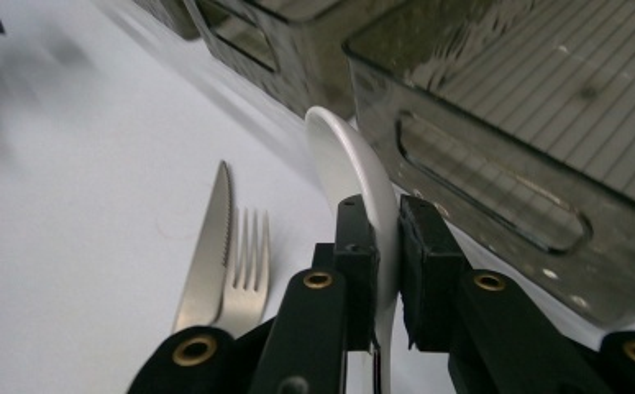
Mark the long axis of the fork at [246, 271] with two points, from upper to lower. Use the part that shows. [252, 210] and [239, 337]
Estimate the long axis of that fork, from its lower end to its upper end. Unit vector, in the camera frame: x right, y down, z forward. x=-0.01, y=-0.84, z=0.55
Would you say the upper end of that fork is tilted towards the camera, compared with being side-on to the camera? Nope.
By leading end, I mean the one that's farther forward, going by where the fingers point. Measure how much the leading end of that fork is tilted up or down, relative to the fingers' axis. 40° up.
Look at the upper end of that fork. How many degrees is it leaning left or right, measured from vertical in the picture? 6° right.
